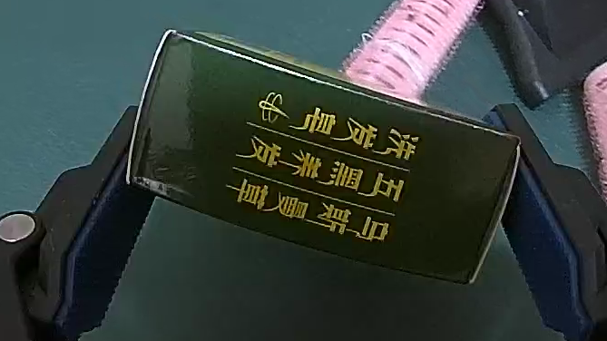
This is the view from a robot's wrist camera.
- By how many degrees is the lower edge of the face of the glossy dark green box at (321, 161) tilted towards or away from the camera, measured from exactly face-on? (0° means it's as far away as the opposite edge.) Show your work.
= Normal (right, down, forward): x=-0.01, y=0.19, z=-0.98
Result: 10 degrees away
